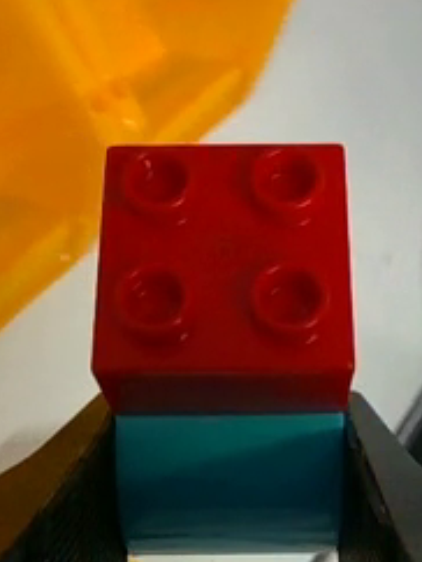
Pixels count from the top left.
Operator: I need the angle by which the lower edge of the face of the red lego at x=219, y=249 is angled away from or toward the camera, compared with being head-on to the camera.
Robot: Toward by 25°.
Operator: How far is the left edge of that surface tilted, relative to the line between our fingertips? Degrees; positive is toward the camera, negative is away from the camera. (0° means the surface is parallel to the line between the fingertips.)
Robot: 1
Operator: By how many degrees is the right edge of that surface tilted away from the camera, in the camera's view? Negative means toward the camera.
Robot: -2
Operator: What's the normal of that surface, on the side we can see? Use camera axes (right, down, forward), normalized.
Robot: (-0.05, -0.39, -0.92)
